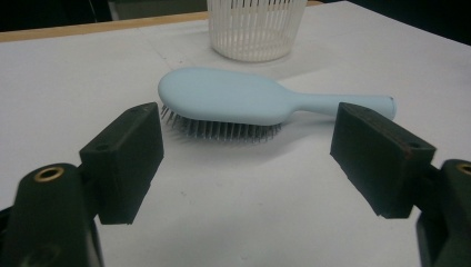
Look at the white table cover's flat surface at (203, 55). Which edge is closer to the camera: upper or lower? the lower edge
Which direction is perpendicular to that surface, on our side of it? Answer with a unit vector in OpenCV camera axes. x=0.08, y=-0.72, z=-0.69
